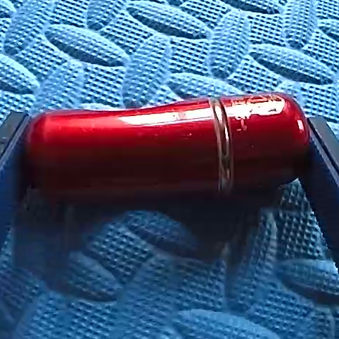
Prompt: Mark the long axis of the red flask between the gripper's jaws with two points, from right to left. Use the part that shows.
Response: (308, 134) and (26, 158)

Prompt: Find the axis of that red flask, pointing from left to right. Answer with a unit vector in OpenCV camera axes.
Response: x=1.00, y=-0.09, z=0.05

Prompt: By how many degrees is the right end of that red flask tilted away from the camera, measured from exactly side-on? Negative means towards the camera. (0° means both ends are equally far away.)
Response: 3

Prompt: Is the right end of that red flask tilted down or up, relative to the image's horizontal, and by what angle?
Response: 5° up.

